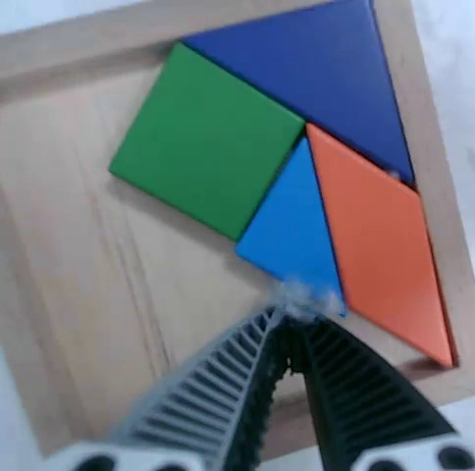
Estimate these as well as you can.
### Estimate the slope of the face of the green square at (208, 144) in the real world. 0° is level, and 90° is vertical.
1°

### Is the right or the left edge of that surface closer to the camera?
Right

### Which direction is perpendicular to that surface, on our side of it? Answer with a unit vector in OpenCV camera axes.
[-0.09, 0.19, -0.98]

